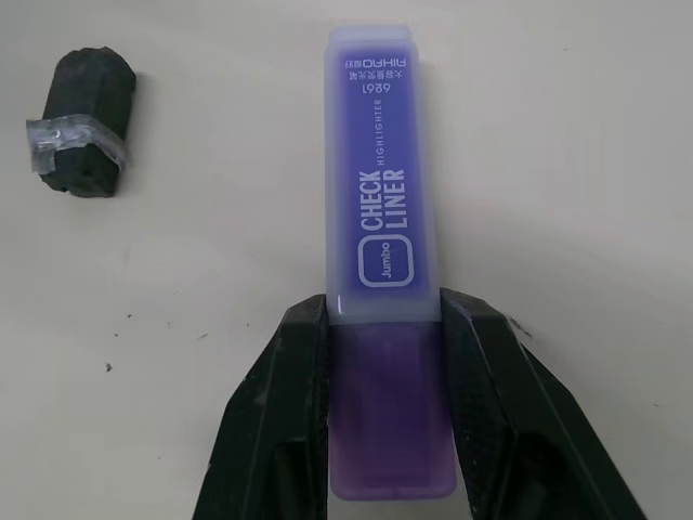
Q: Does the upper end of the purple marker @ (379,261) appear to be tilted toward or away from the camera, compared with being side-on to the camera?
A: away from the camera
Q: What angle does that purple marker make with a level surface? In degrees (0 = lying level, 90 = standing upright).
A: 1°
